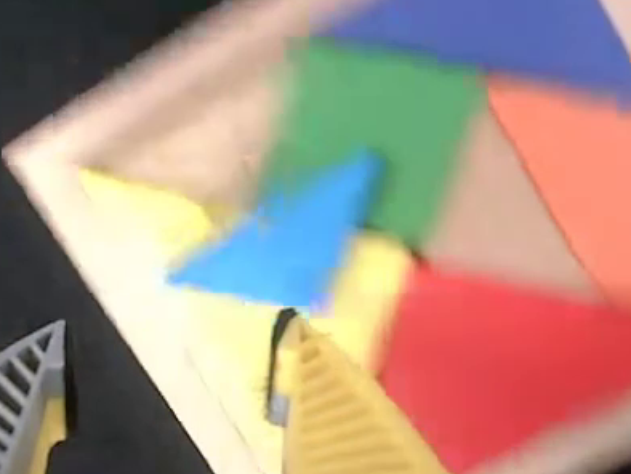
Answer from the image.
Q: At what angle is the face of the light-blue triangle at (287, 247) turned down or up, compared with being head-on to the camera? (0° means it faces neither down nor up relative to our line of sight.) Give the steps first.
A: Normal (right, down, forward): (-0.01, -0.10, -0.99)
Result: 5° up.
